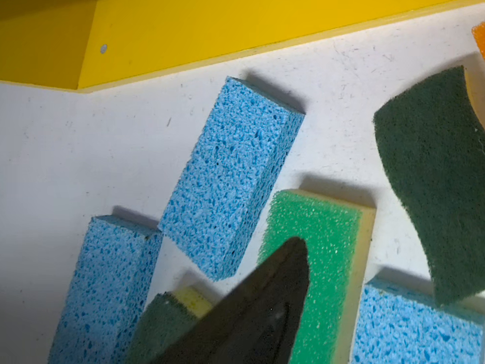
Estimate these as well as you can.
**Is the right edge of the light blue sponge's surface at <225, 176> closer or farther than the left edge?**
Closer

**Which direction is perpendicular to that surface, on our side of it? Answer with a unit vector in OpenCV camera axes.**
(-0.77, 0.00, -0.63)

